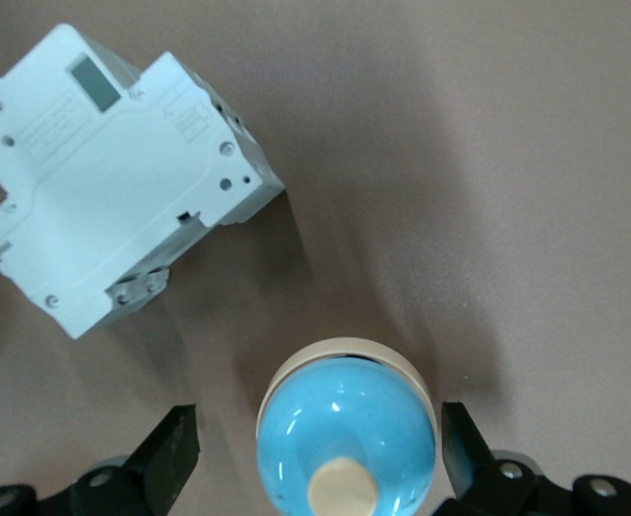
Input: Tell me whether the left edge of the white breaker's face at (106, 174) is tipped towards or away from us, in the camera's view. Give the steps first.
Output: Normal (right, down, forward): [-0.11, 0.12, -0.99]
Result: Away from us.
